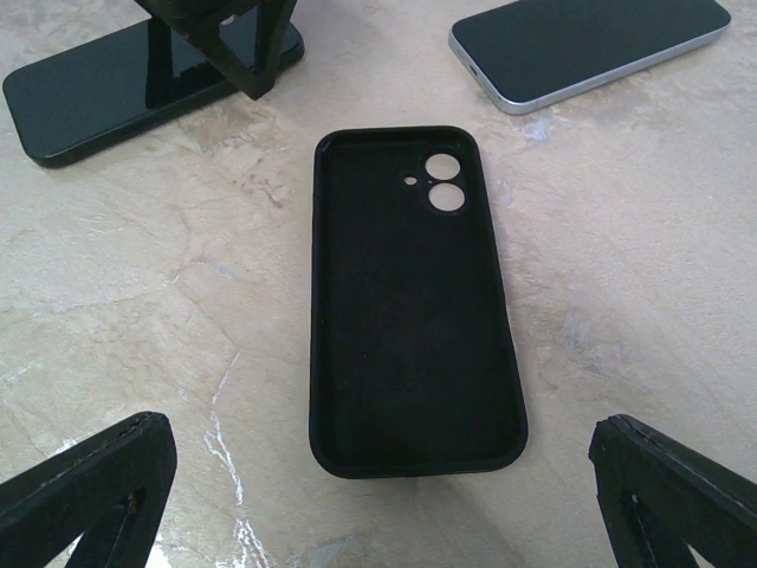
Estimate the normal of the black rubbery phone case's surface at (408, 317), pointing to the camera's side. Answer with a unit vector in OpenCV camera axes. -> x=0.01, y=-0.42, z=-0.91
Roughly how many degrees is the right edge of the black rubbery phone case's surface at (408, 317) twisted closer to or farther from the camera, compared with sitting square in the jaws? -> Farther from the camera by 1°
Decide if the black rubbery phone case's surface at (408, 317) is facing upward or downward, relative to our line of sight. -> Upward
